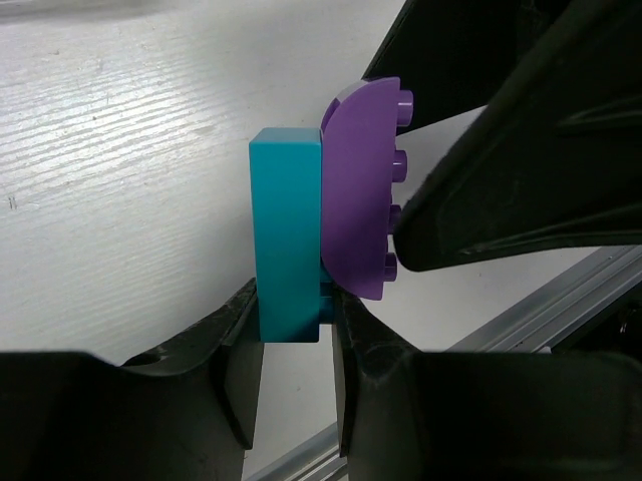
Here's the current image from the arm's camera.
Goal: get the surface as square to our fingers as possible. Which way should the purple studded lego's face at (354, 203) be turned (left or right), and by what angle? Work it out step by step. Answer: Normal (right, down, forward): x=0.02, y=0.37, z=-0.93
Fingers: x=0.00, y=-0.77, z=0.64
Result: Turn it left by 1°
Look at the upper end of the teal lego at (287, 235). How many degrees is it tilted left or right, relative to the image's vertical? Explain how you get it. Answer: Ends: upper (285, 128); lower (289, 342)
Result: Left by 1°
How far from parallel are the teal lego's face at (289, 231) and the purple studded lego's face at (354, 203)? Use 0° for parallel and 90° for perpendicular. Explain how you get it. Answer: Normal (right, down, forward): x=0.02, y=0.39, z=-0.92
Other normal: x=0.02, y=0.37, z=-0.93
Result: 2°
